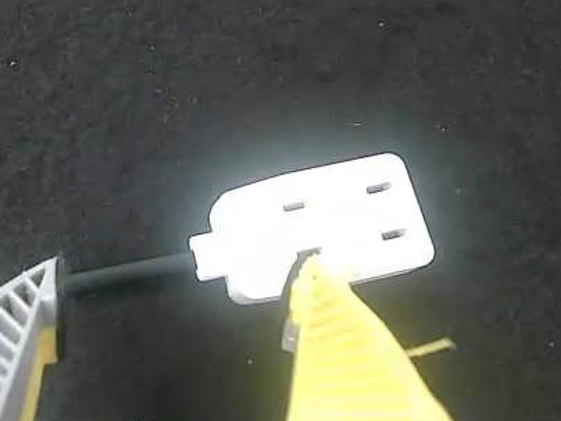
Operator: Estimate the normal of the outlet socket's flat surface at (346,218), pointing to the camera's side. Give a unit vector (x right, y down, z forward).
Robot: (0.24, -0.30, -0.92)
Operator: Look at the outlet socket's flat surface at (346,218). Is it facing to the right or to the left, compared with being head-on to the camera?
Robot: right
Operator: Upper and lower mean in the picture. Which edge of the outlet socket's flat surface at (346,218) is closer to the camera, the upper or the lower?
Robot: the lower edge
